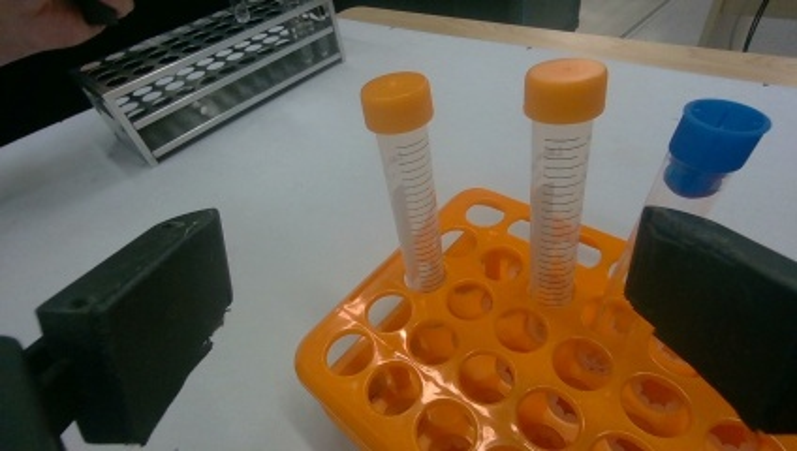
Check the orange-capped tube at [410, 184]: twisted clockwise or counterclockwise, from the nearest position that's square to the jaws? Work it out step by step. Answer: Ends: lower [428, 290]; upper [391, 73]
Axis, upper to lower (right, down, forward): (0.16, 0.73, 0.66)
Fingers: (-0.01, -0.31, 0.95)
Result: Counterclockwise
